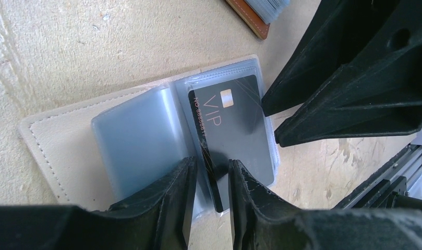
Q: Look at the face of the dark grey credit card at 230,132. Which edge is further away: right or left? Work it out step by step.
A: Normal (right, down, forward): (0.48, 0.10, -0.87)
Result: Right
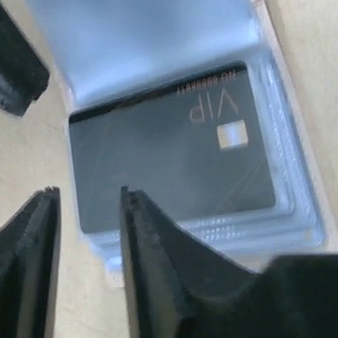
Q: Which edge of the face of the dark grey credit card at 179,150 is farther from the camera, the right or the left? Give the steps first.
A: Normal (right, down, forward): (-0.45, 0.02, -0.89)
Result: Left
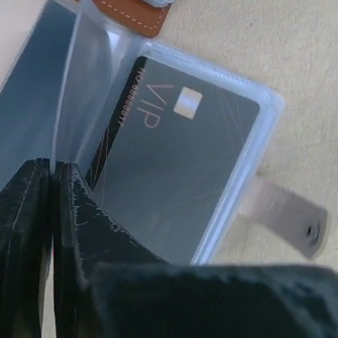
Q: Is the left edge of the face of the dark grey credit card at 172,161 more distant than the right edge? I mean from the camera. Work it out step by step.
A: Normal (right, down, forward): (0.20, 0.27, -0.94)
Result: No
